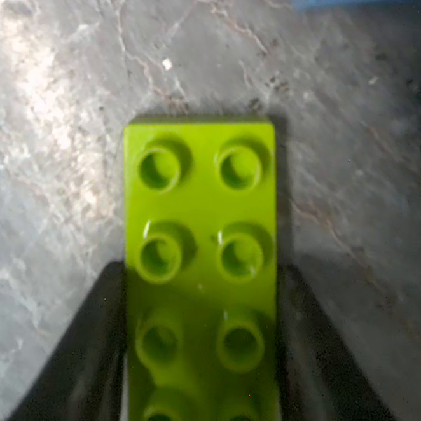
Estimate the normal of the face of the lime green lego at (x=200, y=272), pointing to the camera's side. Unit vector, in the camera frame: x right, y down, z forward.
x=0.00, y=0.27, z=-0.96
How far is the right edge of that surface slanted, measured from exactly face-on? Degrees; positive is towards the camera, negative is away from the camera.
2
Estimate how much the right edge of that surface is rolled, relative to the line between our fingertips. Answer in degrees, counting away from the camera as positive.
-2
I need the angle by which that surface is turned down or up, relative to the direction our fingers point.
Up by 32°
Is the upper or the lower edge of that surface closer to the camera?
The upper edge
